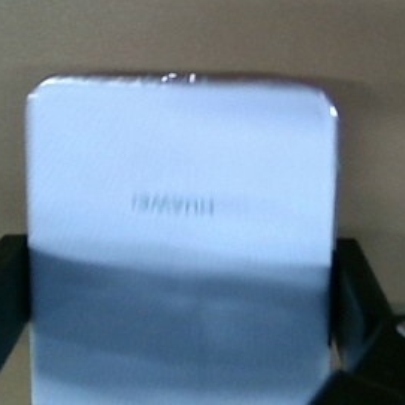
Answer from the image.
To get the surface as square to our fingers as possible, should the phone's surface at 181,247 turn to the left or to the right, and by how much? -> Turn it right by 5°.
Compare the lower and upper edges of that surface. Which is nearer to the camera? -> Upper.
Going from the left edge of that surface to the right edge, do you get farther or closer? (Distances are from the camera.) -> Closer.
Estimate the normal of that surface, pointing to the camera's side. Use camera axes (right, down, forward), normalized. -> (-0.12, 0.27, -0.96)
